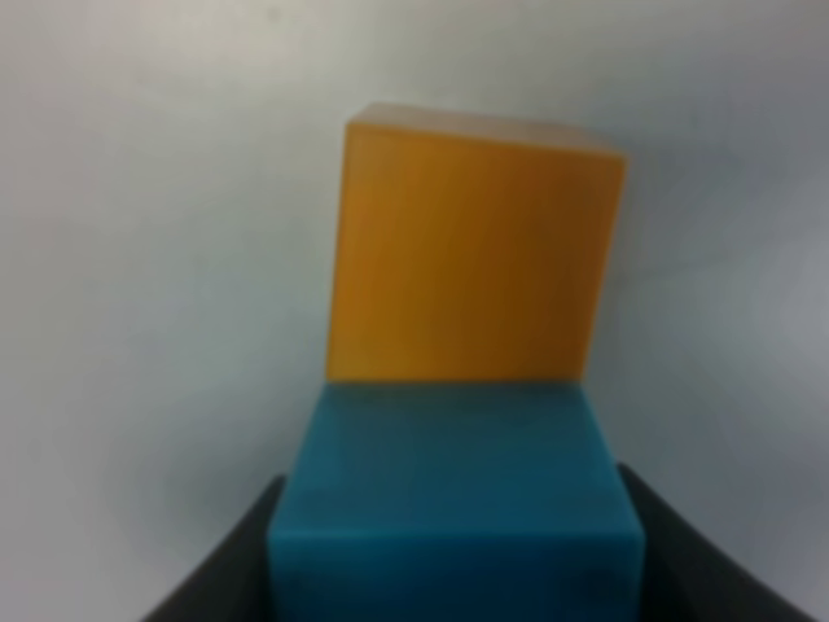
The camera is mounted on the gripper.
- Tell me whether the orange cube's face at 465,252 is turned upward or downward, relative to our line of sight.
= down
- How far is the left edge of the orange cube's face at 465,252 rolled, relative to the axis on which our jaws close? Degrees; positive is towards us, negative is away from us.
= 1
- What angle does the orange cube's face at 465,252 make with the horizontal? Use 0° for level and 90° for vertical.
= 2°
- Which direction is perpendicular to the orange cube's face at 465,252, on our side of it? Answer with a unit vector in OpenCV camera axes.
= x=0.05, y=0.36, z=-0.93
